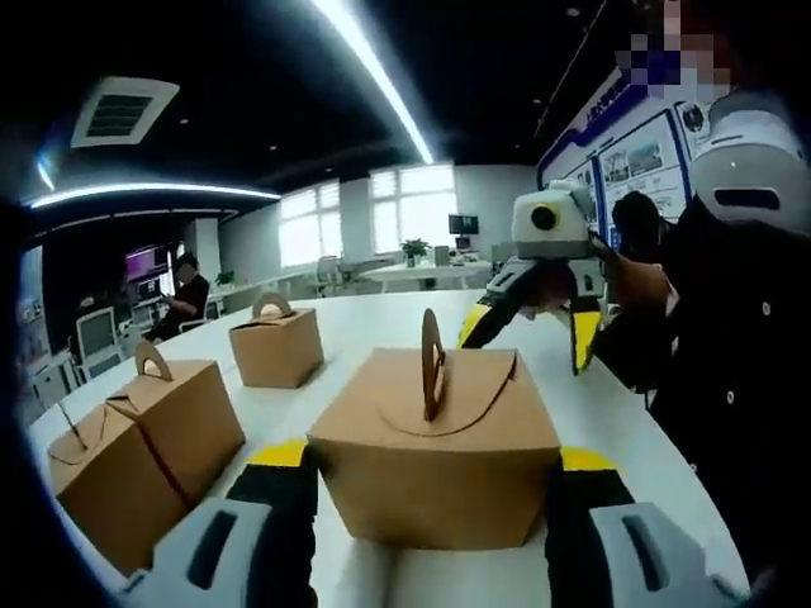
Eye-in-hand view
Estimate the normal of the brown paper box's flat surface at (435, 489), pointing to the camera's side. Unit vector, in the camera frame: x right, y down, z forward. [-0.19, 0.19, -0.96]
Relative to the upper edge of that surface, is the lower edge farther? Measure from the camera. yes
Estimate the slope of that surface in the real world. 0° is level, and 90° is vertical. 89 degrees
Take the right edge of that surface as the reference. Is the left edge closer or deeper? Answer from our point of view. deeper
